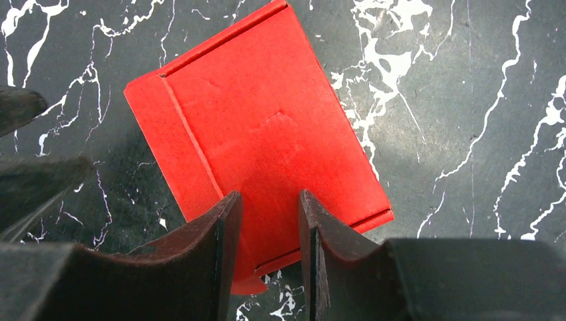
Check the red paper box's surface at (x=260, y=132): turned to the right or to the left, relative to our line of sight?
left

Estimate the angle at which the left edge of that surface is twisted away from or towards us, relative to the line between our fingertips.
away by 7 degrees

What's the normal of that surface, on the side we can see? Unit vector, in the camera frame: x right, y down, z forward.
x=-0.10, y=0.03, z=-0.99

